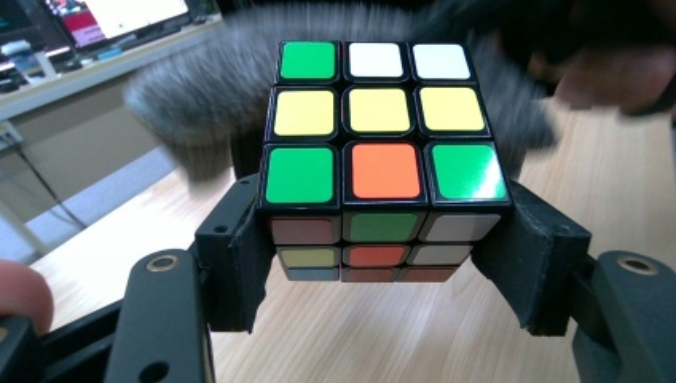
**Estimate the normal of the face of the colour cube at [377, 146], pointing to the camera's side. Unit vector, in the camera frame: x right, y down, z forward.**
[-0.01, -0.44, -0.90]

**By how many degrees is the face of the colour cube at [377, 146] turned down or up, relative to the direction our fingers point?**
Up by 43°

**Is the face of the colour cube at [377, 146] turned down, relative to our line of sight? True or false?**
False

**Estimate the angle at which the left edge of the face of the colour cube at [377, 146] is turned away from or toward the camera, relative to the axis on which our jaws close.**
Away by 1°

